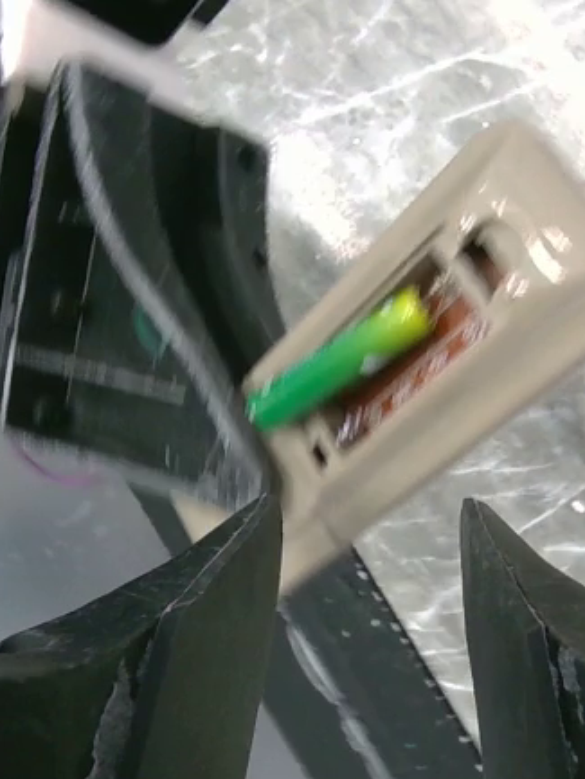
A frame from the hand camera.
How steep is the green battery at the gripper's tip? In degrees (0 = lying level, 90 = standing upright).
7 degrees.
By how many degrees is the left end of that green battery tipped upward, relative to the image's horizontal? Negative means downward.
-33
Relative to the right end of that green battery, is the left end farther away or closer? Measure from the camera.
Farther away.
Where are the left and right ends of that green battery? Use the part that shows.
x=251, y=420 and x=426, y=307
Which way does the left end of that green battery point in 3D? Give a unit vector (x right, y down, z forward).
[-0.72, 0.47, 0.51]
